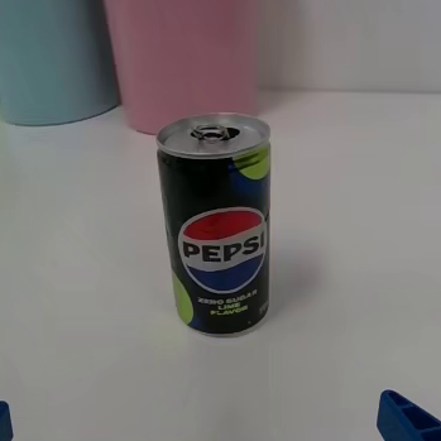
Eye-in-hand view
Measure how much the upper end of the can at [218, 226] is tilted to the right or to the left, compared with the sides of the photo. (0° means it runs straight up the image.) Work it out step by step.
Ends: upper [212, 114]; lower [223, 335]
Result: 3 degrees to the left

